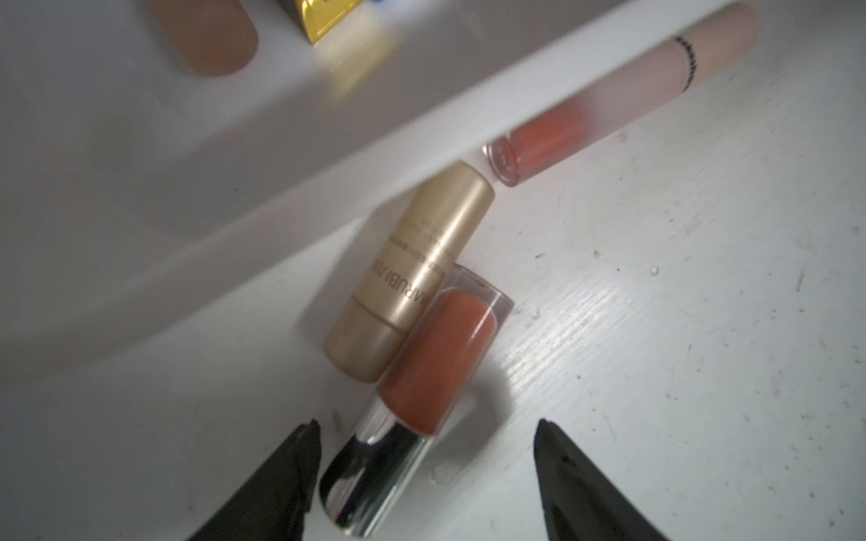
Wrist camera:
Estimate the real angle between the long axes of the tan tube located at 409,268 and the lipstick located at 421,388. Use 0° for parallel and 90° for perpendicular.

3 degrees

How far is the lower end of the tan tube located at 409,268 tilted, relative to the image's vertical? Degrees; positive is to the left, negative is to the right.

32

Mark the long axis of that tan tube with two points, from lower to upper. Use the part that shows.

345,372 and 472,168

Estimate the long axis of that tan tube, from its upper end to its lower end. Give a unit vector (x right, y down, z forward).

(-0.55, 0.83, -0.02)

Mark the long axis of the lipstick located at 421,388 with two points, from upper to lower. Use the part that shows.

485,280 and 339,529

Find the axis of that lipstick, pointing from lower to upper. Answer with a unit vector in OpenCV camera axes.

(0.54, -0.84, 0.07)

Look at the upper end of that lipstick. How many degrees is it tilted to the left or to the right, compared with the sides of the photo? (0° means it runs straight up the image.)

30 degrees right

